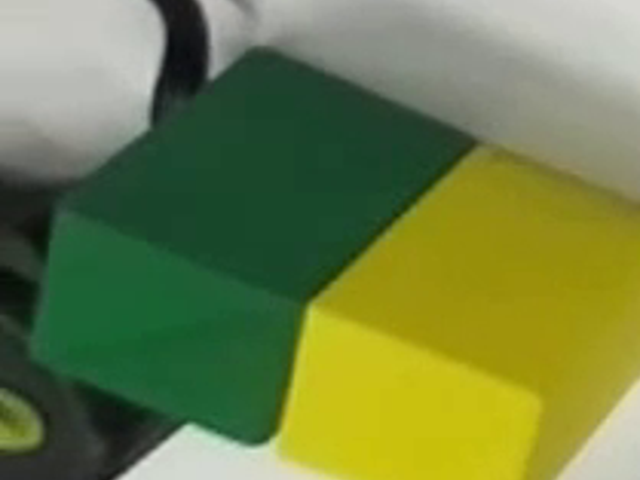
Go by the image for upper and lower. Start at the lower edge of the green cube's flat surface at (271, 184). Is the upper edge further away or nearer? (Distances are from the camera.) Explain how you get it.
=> Normal (right, down, forward): [-0.02, -0.57, -0.82]
Result: Further away
